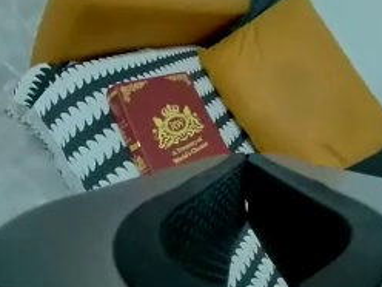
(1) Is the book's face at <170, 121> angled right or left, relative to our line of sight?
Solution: Right.
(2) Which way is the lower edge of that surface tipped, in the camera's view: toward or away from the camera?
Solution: Toward.
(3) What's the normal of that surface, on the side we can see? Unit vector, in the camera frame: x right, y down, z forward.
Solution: x=0.46, y=-0.18, z=-0.87
